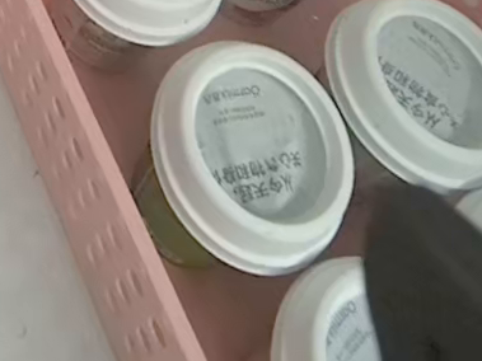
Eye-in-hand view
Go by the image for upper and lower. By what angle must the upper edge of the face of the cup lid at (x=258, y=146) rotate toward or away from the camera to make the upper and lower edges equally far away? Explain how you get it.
Normal (right, down, forward): (0.37, -0.20, -0.91)
Result: Turn it 14° toward the camera
